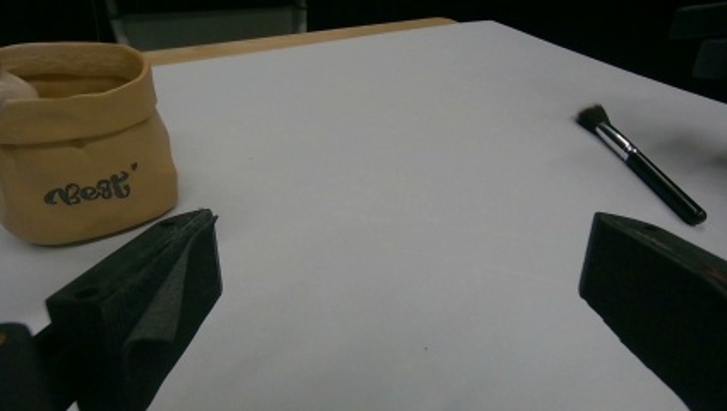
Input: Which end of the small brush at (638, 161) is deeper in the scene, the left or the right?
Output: Left
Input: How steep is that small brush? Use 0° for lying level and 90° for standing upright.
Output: 2°
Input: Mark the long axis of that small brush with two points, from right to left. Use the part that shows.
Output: (700, 221) and (584, 108)
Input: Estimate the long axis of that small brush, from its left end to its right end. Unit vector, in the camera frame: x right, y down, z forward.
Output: (0.08, 0.69, -0.72)
